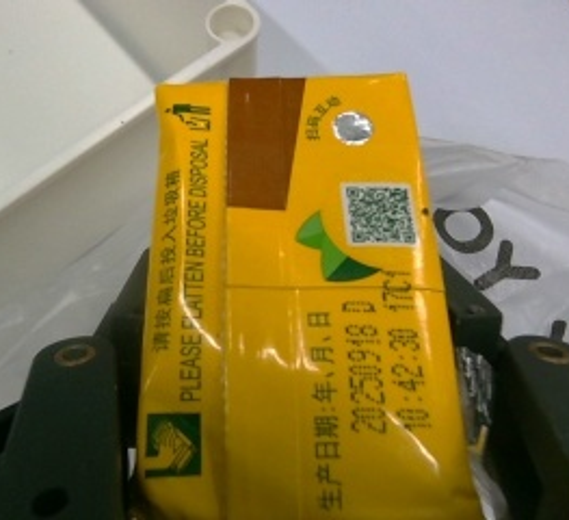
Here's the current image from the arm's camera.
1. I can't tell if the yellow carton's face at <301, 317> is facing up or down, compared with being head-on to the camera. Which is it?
up
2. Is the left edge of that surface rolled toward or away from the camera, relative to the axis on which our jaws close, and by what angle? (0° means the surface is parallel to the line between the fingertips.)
5° away
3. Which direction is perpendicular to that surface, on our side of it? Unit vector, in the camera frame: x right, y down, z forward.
[-0.02, -0.35, -0.94]
